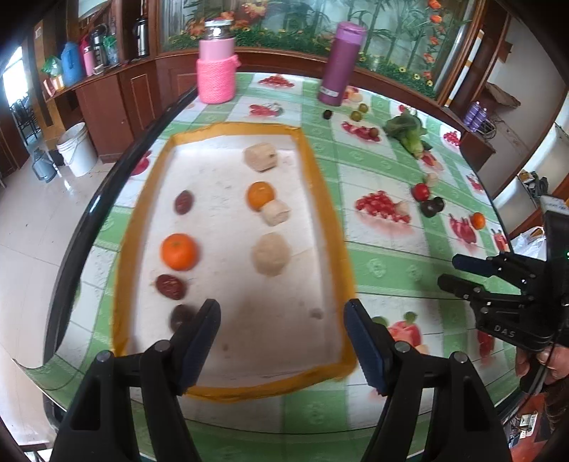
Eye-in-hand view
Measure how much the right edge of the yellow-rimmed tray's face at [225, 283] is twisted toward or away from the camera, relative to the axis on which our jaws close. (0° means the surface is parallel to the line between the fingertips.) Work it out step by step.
Normal (right, down, forward): [0.15, -0.55, -0.82]
Line between the fingertips: [1.00, 0.01, 0.03]
Result: away by 7°
